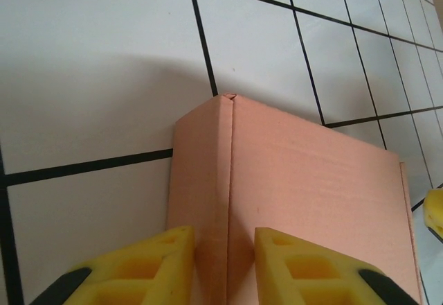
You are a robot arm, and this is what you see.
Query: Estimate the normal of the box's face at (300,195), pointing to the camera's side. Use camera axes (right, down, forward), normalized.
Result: [0.60, -0.18, -0.78]
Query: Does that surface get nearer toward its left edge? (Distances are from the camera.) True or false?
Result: true
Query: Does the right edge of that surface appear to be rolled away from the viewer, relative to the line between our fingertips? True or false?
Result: true
